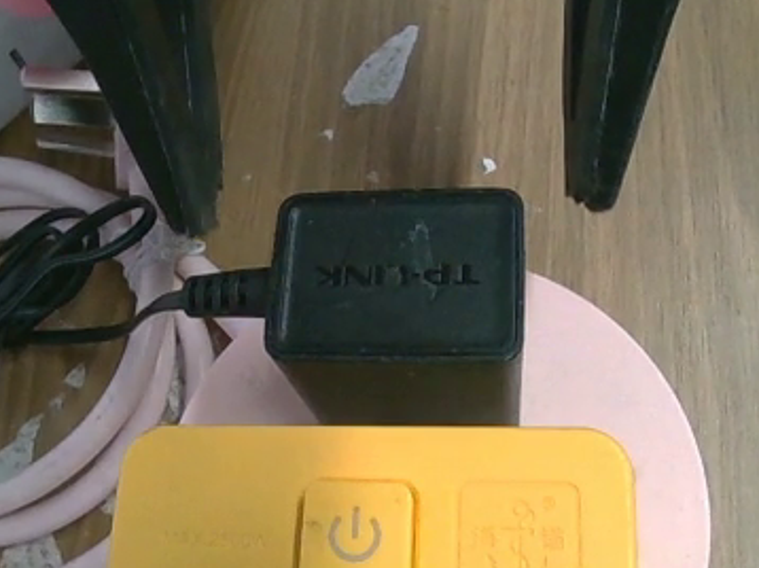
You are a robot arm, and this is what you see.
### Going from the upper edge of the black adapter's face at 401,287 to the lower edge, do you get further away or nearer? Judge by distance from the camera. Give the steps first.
Normal (right, down, forward): [-0.12, -0.40, -0.91]
Result: nearer

